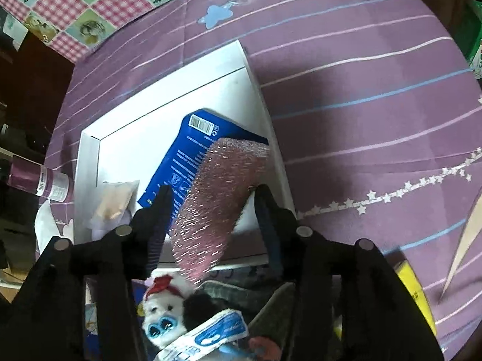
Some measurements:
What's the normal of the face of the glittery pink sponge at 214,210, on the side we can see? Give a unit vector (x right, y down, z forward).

(-0.31, -0.30, -0.90)

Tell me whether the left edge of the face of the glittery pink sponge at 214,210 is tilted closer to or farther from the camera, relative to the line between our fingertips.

Farther from the camera

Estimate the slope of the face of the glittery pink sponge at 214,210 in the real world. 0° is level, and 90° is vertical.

7 degrees

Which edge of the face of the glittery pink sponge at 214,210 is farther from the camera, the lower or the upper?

The upper edge

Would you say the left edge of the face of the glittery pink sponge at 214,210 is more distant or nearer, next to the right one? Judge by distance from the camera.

More distant

